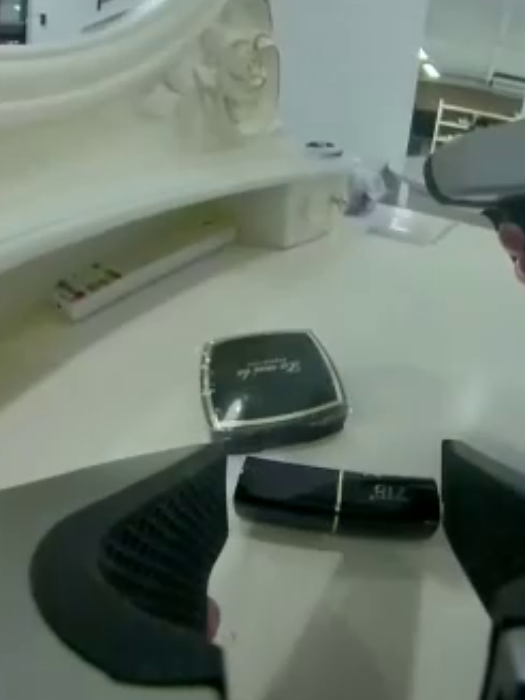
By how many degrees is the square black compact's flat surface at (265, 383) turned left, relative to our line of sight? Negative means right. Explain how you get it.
Normal (right, down, forward): x=-0.02, y=-0.75, z=-0.66
Result: 2

